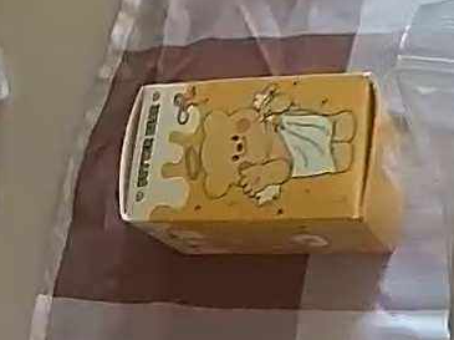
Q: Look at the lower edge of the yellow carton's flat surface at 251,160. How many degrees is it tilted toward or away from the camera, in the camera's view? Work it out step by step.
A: Normal (right, down, forward): [-0.39, -0.33, -0.86]
Result: 22° toward
